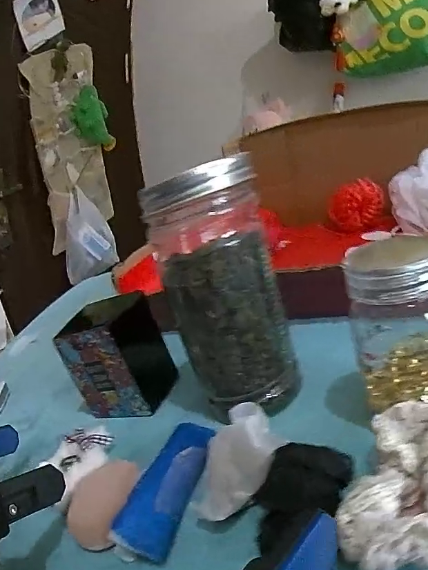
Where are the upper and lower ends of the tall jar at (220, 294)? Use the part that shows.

(196, 166) and (260, 418)

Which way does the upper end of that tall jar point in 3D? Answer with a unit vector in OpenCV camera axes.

[-0.28, -0.92, -0.26]

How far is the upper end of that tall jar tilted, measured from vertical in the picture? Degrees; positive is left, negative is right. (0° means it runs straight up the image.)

14

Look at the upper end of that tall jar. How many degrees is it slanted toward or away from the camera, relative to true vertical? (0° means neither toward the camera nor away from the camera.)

1° away

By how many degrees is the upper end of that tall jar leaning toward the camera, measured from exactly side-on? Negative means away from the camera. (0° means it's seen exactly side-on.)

18

